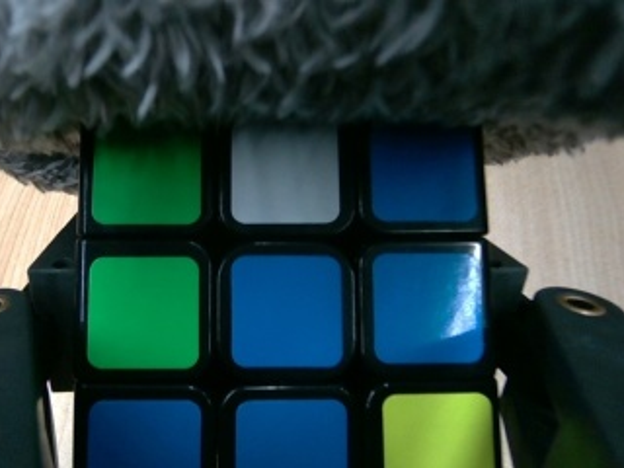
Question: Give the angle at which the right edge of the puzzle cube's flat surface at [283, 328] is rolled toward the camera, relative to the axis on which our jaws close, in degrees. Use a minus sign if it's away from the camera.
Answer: 2

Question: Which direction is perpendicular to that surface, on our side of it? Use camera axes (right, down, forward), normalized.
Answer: [0.17, -0.05, -0.98]

